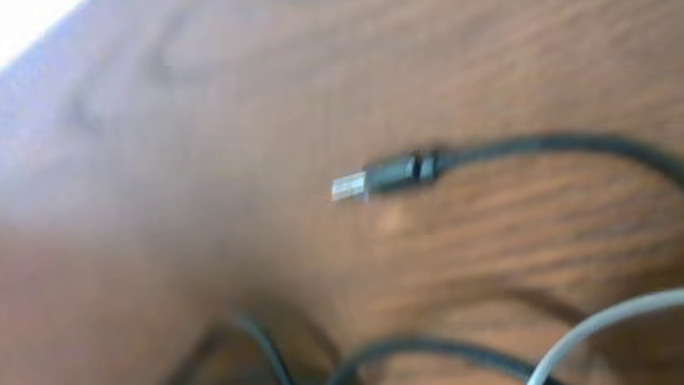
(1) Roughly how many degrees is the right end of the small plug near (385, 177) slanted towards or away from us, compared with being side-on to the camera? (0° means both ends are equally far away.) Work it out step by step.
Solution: Ends: right (439, 163); left (329, 191)
Axis, left to right (right, down, forward): x=0.62, y=-0.17, z=-0.76
Result: 46 degrees towards us
